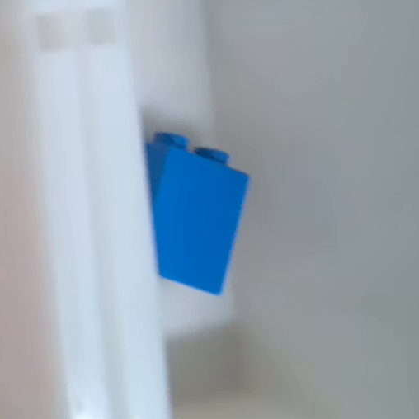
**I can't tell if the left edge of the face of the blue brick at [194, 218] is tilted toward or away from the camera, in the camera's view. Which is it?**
toward

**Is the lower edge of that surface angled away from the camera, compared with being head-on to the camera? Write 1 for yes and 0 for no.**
1

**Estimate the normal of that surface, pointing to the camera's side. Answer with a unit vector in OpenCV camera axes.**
(0.69, 0.12, -0.71)

